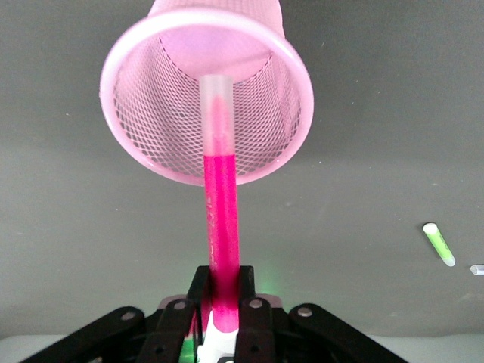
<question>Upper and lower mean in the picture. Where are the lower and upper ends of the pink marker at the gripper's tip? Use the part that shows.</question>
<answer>(226, 332) and (217, 75)</answer>
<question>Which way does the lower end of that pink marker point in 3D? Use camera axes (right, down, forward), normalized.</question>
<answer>(0.02, 0.98, 0.19)</answer>
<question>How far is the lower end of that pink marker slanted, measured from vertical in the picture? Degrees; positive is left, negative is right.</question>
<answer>-2</answer>
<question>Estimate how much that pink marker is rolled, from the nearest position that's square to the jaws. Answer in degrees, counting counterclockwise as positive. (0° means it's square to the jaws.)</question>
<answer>0</answer>
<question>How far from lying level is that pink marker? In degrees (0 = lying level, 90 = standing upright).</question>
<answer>38 deg</answer>
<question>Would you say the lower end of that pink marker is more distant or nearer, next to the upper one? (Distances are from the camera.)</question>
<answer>More distant</answer>
